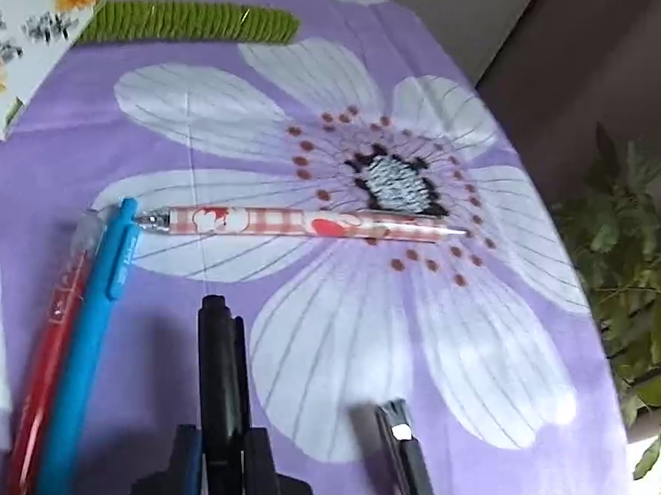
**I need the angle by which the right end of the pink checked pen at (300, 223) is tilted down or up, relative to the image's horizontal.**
down by 2 degrees

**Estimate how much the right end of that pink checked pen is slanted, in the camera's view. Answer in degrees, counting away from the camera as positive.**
25

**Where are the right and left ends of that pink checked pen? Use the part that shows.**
(465, 234) and (134, 222)

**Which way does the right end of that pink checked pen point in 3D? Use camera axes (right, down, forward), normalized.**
x=0.90, y=0.02, z=0.43

